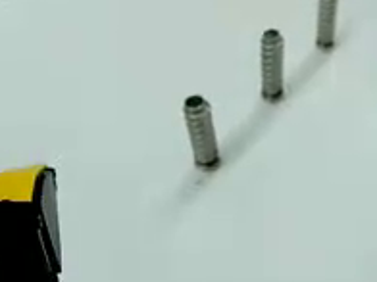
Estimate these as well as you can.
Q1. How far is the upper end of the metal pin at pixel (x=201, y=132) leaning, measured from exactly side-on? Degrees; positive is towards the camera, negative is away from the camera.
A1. 50

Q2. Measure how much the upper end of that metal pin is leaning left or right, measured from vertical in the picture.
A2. left by 12°

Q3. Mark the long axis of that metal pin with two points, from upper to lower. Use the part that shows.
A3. (x=193, y=96) and (x=209, y=168)

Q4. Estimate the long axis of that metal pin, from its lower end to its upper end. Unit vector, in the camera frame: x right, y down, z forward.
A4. (-0.15, -0.62, -0.77)

